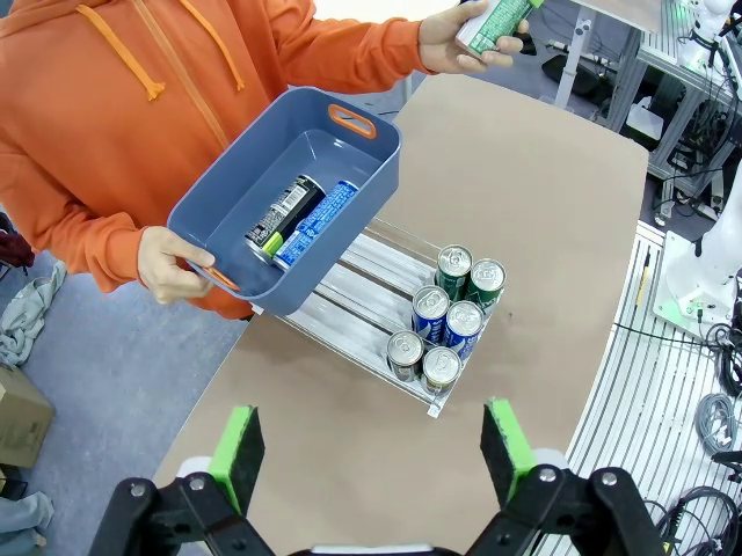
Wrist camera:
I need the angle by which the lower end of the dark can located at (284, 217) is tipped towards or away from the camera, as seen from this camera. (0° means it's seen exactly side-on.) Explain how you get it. Ends: lower (254, 252); upper (315, 182)
Axis, upper to lower (right, down, forward): (-0.62, 0.77, -0.14)
Result: 7° towards
